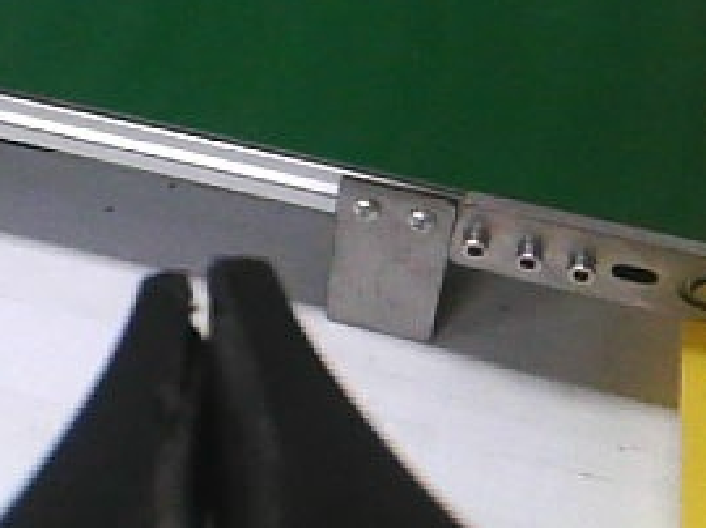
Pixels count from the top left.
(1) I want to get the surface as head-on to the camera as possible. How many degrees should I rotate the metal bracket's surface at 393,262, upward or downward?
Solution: turn it upward by 53°
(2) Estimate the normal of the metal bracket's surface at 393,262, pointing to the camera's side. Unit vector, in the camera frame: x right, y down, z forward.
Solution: (-0.20, 0.79, -0.58)
